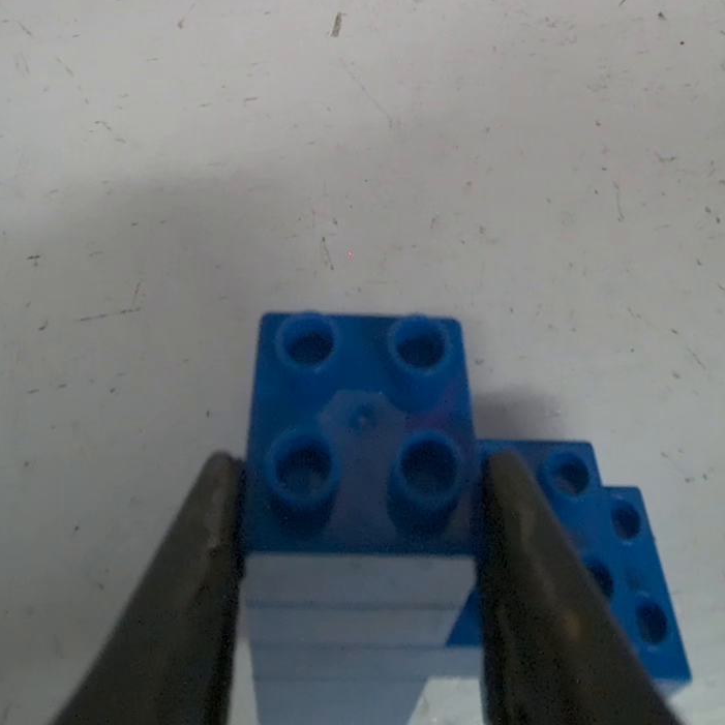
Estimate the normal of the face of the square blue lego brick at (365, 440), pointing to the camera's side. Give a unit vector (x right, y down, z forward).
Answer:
[0.00, -0.50, -0.87]
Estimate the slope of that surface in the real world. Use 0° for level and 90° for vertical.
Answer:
27°
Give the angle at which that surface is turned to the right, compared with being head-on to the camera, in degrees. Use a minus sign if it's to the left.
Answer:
0
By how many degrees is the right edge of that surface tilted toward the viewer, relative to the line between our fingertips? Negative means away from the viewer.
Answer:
0
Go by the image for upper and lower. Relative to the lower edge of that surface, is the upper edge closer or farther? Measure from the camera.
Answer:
Farther
